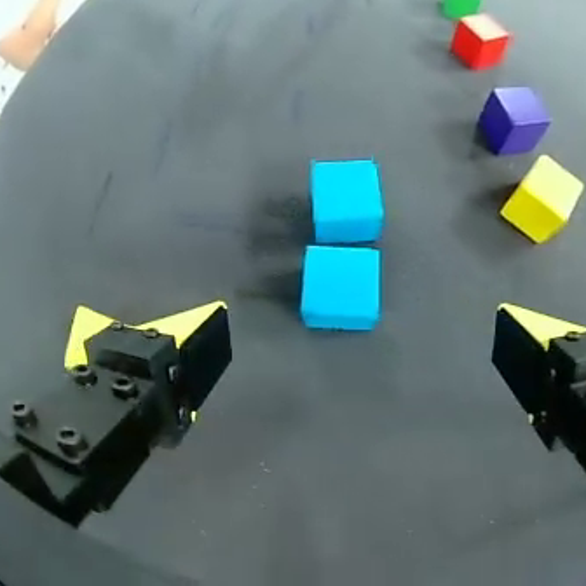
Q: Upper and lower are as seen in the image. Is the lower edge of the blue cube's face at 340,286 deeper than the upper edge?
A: no
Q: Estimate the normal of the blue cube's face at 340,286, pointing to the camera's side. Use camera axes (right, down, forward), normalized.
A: (-0.12, -0.23, -0.97)
